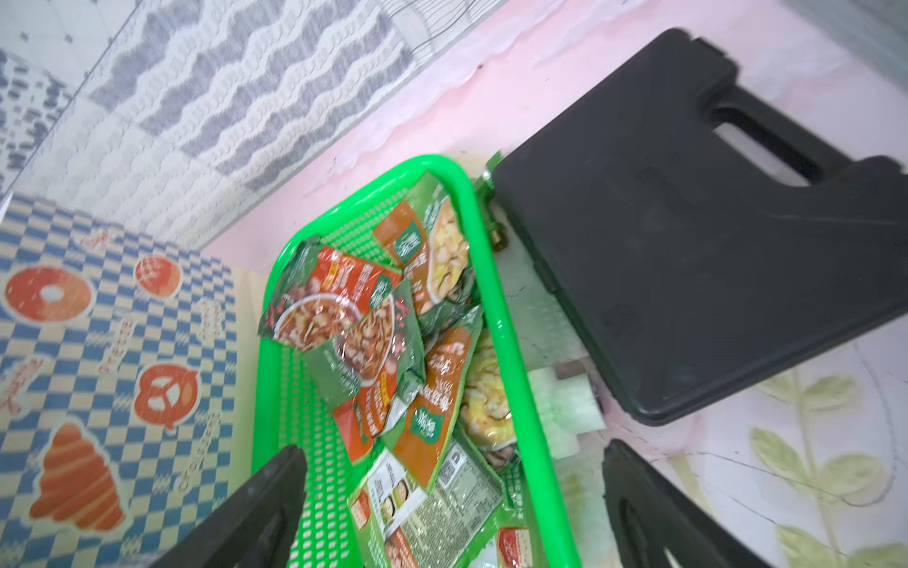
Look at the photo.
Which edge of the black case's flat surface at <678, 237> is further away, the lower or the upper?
The upper edge.

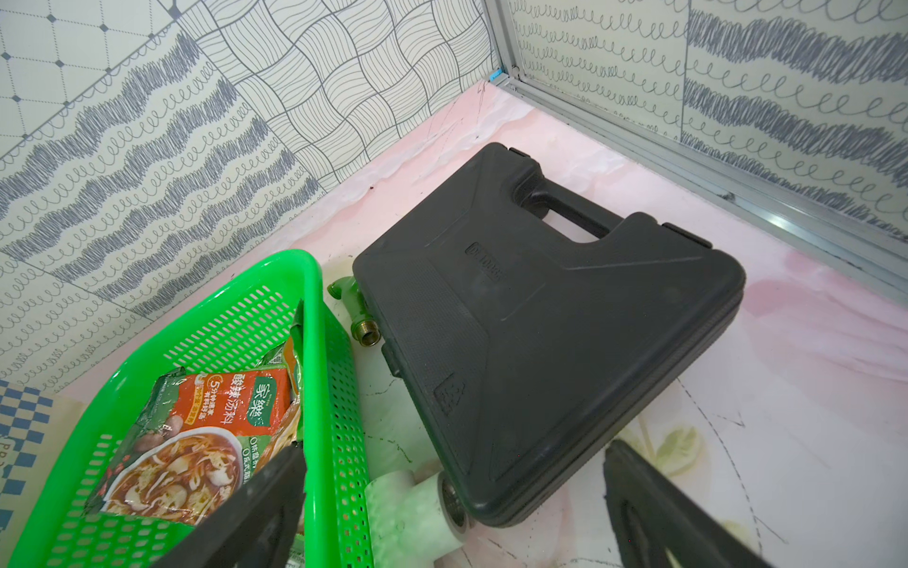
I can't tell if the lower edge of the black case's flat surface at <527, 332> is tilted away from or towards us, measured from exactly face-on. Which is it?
Towards us.

